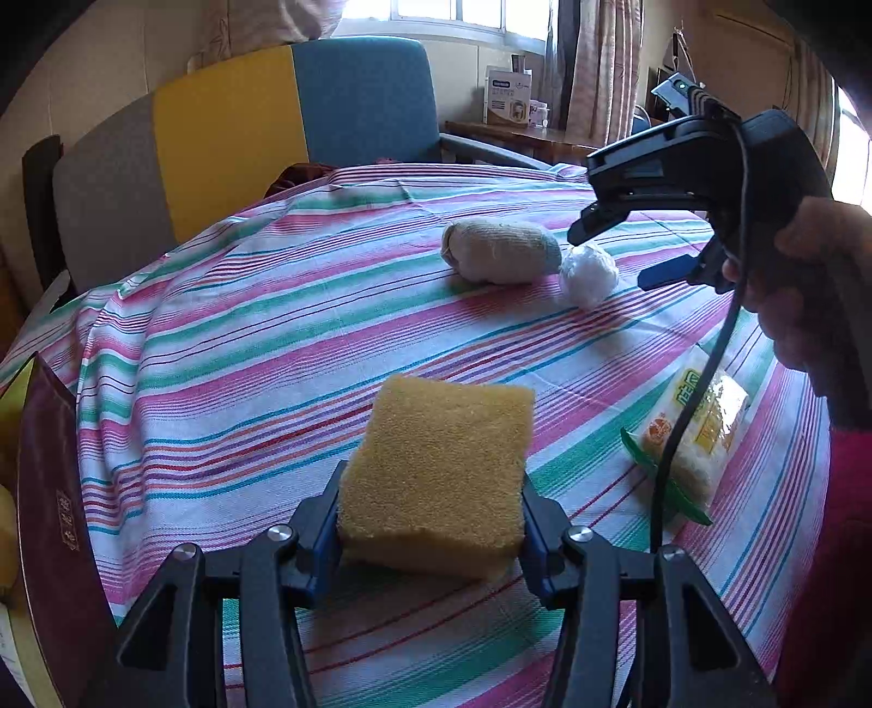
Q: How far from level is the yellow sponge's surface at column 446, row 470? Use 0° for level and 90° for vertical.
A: 2°
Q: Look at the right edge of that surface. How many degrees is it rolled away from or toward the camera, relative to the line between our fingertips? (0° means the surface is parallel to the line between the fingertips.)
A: 1° toward
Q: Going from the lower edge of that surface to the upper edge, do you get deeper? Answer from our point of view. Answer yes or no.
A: yes
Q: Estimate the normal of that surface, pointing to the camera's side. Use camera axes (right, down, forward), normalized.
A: [0.01, -0.72, -0.70]
